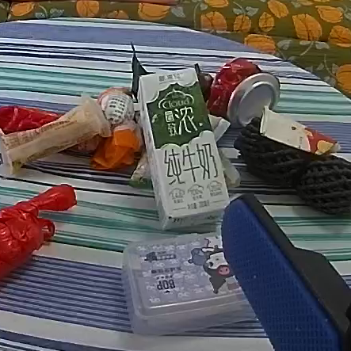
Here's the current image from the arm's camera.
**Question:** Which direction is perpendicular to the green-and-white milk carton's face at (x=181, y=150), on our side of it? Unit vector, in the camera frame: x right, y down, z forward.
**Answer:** (0.07, -0.31, -0.95)

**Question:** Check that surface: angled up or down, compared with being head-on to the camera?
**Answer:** up

